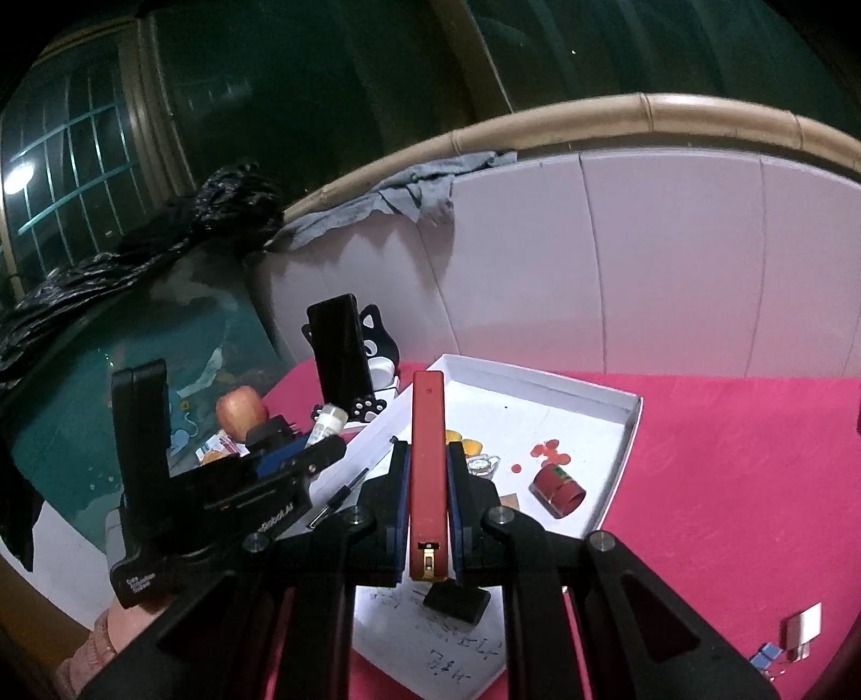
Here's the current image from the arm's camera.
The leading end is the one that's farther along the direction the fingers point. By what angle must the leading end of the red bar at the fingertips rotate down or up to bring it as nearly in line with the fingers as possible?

turn it 32° down

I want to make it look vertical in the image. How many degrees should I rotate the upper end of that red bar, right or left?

0°

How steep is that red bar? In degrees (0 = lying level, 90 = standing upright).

12°

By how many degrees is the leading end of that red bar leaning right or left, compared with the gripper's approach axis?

0°

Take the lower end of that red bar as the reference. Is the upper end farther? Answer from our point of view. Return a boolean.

true

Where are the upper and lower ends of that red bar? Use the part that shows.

(429, 371) and (429, 580)

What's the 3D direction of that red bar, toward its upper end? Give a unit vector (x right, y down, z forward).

[-0.01, -0.70, 0.71]

